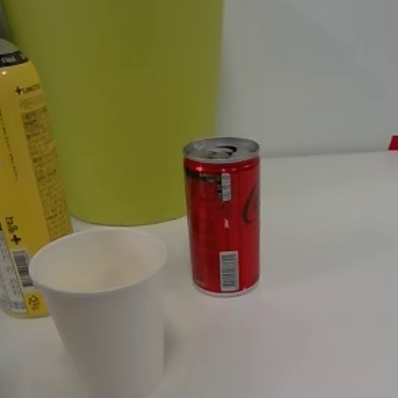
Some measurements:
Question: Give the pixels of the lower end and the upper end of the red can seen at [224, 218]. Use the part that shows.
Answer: [231, 294] and [216, 137]

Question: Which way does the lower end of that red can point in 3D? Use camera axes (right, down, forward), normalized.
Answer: [0.11, 0.92, 0.38]

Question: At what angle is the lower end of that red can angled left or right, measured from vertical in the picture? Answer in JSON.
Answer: {"direction": "right", "degrees": 5}

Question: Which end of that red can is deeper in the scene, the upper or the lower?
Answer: lower

